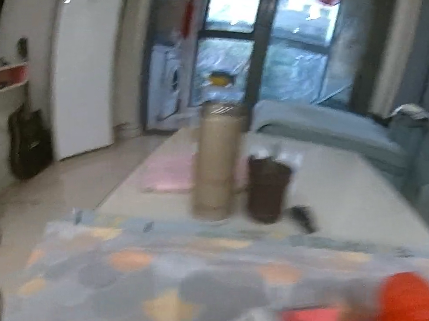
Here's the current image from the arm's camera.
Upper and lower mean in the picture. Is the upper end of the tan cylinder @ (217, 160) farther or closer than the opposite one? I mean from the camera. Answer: Closer.
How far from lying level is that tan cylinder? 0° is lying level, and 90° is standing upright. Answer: 89 degrees.
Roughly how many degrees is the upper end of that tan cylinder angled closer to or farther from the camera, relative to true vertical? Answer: Closer to the camera by 1 degree.
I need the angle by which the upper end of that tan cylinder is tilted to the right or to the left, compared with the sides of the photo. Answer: To the right by 6 degrees.
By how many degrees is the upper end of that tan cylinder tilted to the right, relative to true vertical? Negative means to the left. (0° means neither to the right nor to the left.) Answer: 0
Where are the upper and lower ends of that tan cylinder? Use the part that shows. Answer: (225, 102) and (212, 220)
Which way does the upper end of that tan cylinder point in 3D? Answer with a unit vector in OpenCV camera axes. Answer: (0.08, -0.93, -0.35)
